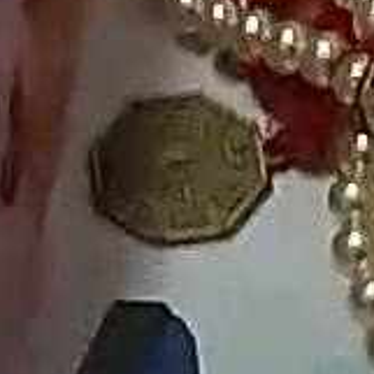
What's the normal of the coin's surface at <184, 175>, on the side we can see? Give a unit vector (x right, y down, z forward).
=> [-0.07, -0.52, -0.85]
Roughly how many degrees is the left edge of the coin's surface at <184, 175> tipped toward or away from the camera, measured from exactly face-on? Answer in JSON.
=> {"direction": "away", "degrees": 4}
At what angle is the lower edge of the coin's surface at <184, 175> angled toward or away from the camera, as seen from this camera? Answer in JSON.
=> {"direction": "toward", "degrees": 32}
